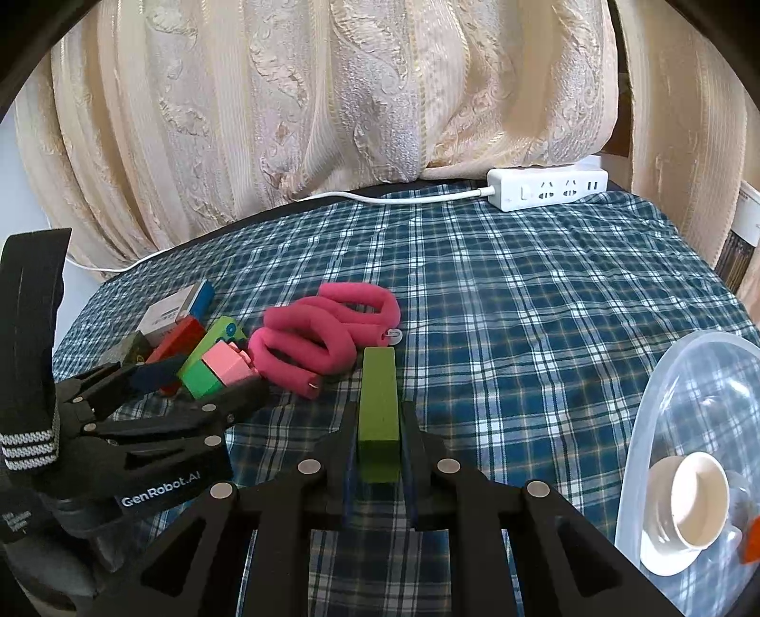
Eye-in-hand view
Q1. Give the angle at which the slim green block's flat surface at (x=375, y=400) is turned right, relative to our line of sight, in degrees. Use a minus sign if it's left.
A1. 1

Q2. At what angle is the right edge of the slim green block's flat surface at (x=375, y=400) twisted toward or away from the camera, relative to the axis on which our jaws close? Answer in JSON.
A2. {"direction": "away", "degrees": 1}

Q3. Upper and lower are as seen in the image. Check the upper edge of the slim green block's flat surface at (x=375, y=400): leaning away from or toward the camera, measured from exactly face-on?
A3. away

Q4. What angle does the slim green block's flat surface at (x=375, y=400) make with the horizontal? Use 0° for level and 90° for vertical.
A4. 16°

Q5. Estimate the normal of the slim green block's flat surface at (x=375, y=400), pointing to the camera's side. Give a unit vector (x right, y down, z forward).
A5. x=0.02, y=-0.85, z=-0.53

